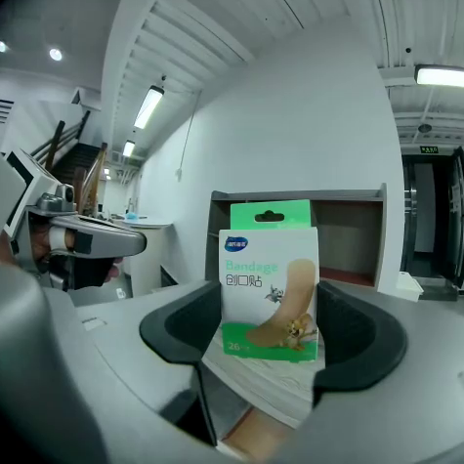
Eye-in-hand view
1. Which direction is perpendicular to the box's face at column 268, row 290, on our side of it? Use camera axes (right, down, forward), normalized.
[-0.29, -0.03, -0.96]
